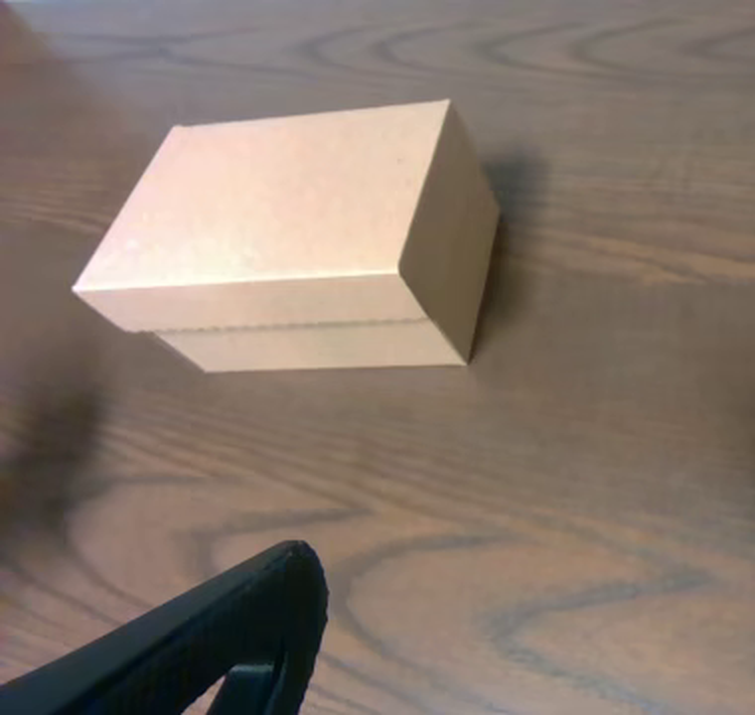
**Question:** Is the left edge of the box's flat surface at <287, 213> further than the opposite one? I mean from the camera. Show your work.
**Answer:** Normal (right, down, forward): x=-0.45, y=-0.51, z=-0.73
Result: yep

